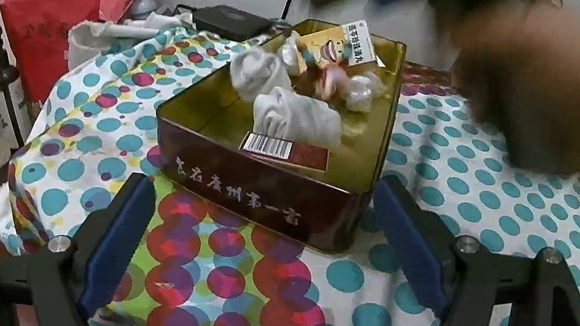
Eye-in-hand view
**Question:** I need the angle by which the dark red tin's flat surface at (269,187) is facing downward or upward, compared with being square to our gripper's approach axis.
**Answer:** 8 degrees down.

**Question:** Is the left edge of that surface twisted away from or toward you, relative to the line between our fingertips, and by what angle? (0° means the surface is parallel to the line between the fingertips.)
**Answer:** 26 degrees away.

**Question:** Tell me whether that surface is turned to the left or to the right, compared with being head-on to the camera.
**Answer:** Left.

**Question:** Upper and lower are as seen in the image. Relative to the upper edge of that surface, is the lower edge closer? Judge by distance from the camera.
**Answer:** No.

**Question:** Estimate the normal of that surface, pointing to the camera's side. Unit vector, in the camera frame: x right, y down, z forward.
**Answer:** x=-0.36, y=0.55, z=-0.75

